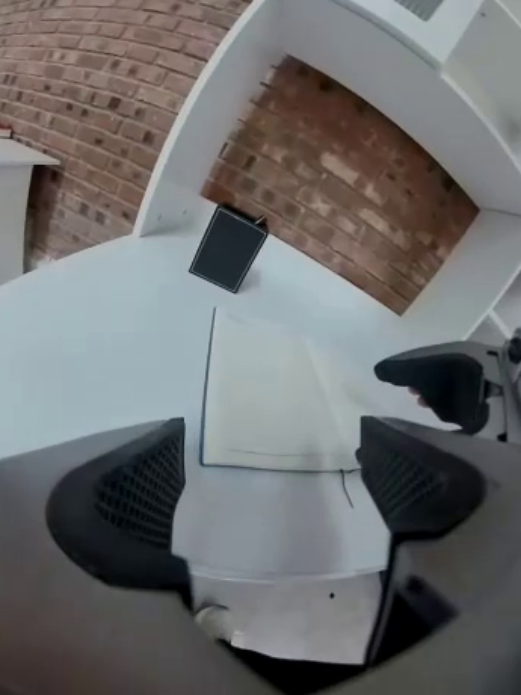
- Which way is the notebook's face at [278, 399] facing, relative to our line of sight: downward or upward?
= Upward
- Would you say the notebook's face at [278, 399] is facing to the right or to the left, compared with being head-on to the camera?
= To the right
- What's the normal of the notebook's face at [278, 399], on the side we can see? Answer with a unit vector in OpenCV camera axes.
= [0.47, -0.68, -0.56]
